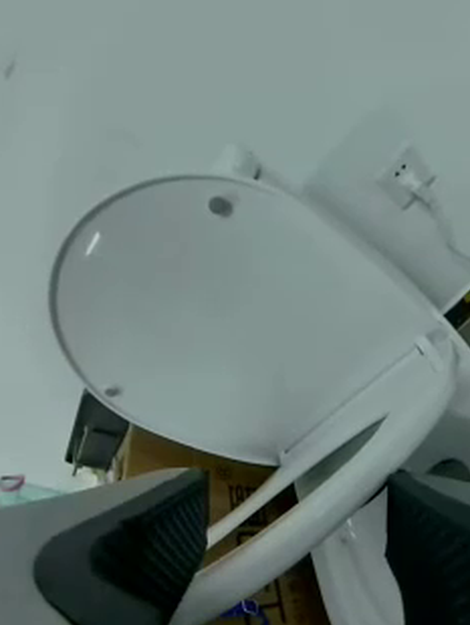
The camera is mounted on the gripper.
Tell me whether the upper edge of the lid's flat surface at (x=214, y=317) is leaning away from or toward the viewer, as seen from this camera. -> toward
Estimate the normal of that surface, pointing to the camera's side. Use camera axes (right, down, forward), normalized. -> x=-0.03, y=0.57, z=-0.82
